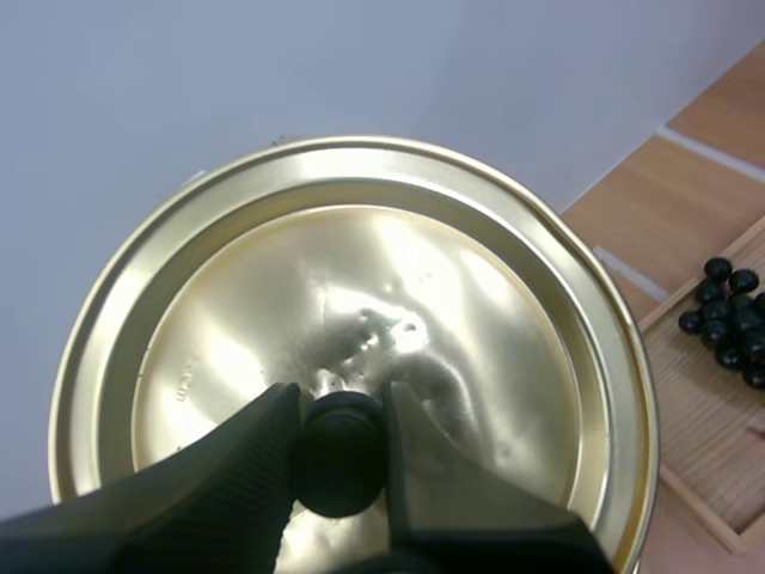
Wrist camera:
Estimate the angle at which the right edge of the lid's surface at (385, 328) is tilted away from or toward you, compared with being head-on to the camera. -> 3 degrees toward.
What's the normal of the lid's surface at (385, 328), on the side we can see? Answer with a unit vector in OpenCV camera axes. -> [-0.07, -0.06, -1.00]
